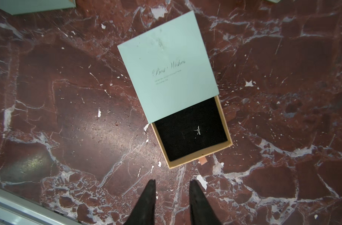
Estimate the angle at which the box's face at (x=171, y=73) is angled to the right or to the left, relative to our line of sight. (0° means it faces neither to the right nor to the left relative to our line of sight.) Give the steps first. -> Normal (right, down, forward): (0.00, 0.14, -0.99)
Result: 0°.
